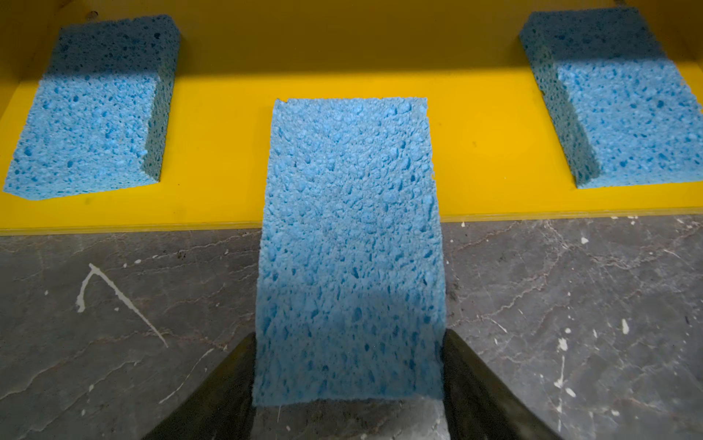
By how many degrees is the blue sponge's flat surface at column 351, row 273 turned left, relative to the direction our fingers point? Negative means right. 0
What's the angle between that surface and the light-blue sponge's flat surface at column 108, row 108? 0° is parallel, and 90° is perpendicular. 1 degree
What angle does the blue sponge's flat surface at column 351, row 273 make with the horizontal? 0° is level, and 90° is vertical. 2 degrees
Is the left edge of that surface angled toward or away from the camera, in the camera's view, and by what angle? 0 degrees
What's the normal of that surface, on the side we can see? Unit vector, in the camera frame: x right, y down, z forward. (0.01, -0.28, -0.96)
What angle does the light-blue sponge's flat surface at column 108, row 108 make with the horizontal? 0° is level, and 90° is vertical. 1 degree
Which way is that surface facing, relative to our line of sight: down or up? up
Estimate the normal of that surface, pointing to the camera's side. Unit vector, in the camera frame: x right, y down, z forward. (-0.01, -0.29, -0.96)
